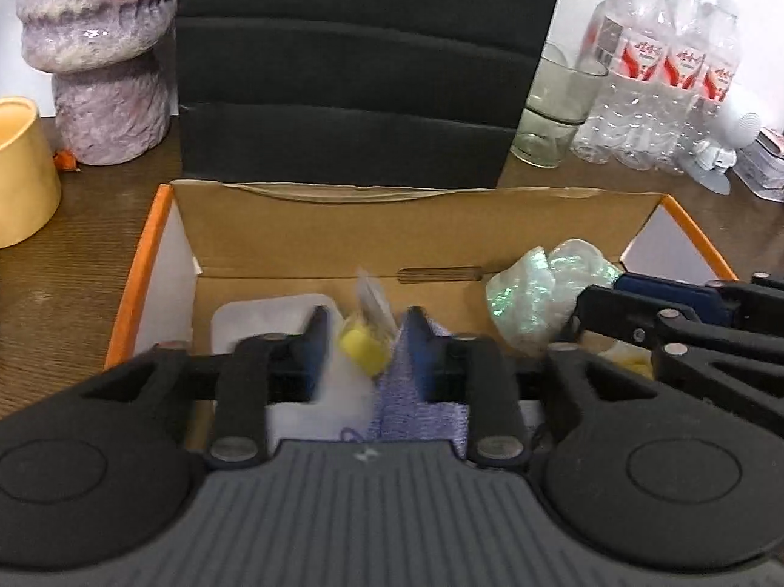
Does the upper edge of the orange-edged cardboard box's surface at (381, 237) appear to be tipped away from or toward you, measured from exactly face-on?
toward me
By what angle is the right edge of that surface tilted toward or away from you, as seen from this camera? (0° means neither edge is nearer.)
13° away from me
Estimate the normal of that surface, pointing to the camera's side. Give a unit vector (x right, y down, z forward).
(0.17, 0.77, -0.61)
